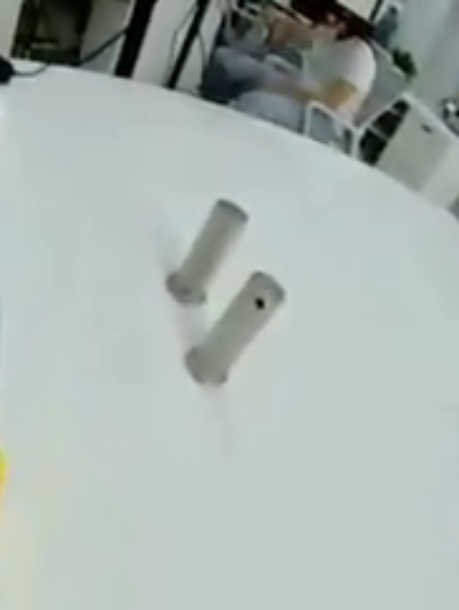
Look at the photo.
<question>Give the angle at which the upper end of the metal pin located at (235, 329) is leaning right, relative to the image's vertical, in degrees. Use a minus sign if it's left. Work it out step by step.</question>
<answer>Ends: upper (273, 279); lower (196, 378)
Result: 38</answer>
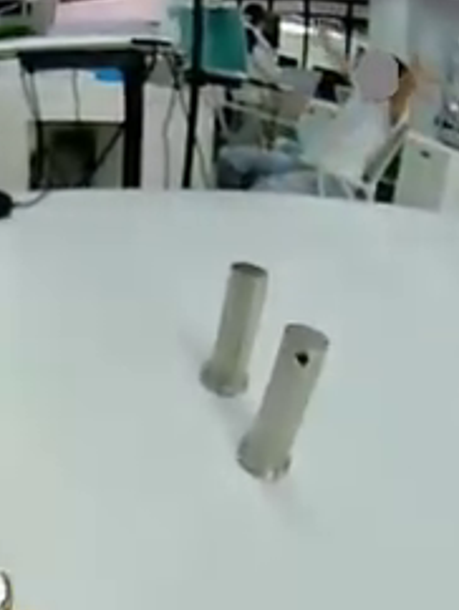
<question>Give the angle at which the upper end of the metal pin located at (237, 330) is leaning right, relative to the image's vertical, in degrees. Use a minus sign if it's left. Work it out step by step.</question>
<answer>Ends: upper (252, 264); lower (220, 396)
Result: 14</answer>
